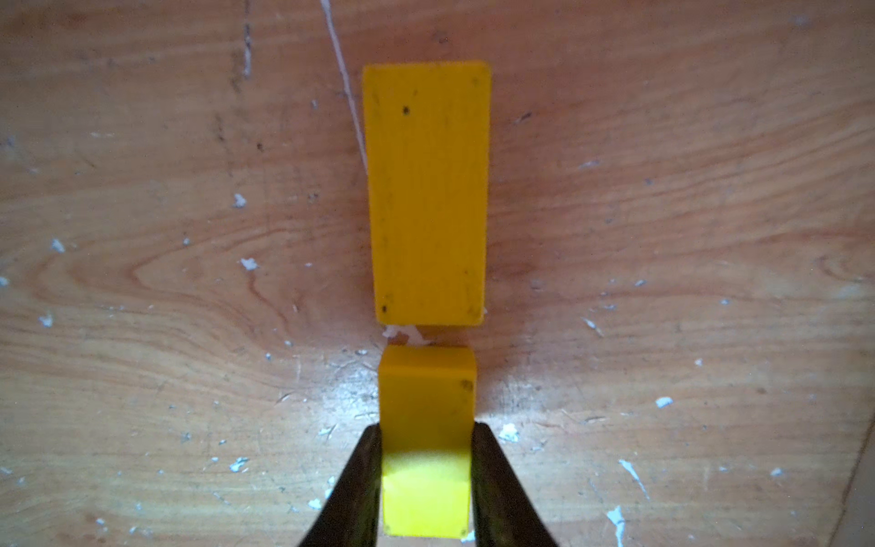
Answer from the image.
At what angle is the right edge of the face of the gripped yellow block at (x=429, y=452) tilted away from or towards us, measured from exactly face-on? Towards by 4°.
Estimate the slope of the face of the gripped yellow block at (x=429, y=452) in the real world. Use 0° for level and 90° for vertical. 5°.
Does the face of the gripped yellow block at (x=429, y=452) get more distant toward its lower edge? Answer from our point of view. Yes.
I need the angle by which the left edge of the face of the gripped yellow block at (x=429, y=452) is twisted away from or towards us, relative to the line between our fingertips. Away by 2°.
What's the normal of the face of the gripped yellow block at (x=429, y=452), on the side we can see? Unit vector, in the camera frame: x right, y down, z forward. x=-0.02, y=0.18, z=-0.98
